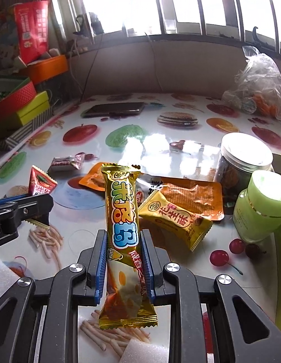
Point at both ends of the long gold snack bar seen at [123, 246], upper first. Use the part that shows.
[118, 162] and [128, 329]
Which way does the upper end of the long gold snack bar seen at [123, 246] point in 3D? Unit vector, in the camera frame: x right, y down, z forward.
(-0.12, -0.78, 0.62)
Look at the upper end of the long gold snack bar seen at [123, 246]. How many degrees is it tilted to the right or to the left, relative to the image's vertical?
Left by 3 degrees.
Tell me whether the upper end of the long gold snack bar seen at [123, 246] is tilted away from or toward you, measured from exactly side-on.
Away.
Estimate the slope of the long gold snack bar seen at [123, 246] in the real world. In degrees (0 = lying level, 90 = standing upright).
8 degrees.
